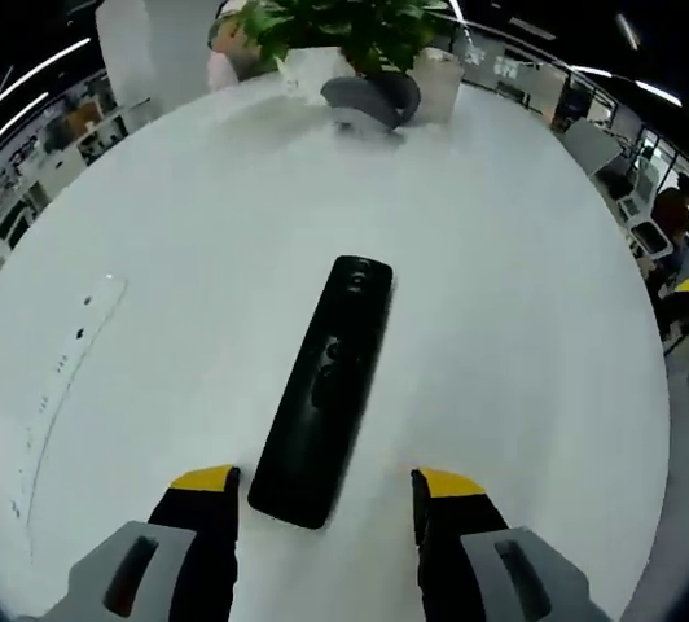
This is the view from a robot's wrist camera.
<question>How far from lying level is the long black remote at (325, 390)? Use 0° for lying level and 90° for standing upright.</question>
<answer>1 degree</answer>
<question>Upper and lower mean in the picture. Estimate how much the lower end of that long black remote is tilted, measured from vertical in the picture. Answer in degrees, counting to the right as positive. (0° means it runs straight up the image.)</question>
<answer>-18</answer>
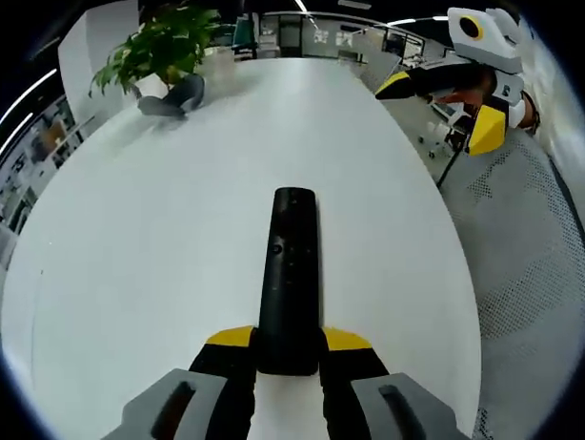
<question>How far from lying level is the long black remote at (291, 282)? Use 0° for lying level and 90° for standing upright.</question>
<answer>0 degrees</answer>
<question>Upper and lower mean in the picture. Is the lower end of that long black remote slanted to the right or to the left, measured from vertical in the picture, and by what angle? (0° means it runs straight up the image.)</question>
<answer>4 degrees to the left</answer>
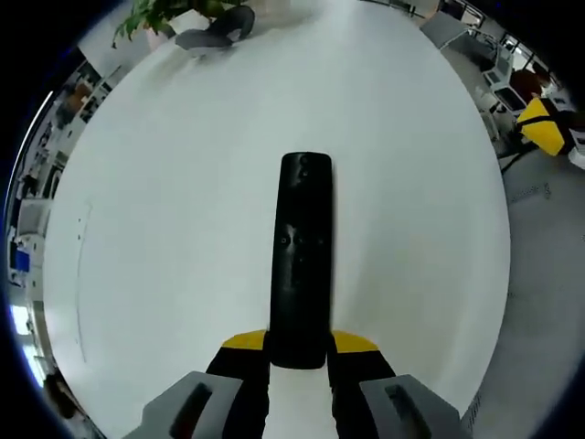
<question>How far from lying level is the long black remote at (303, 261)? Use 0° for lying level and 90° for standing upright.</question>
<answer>2 degrees</answer>
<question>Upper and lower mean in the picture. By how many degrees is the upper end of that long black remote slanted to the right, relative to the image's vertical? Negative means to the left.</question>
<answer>3</answer>
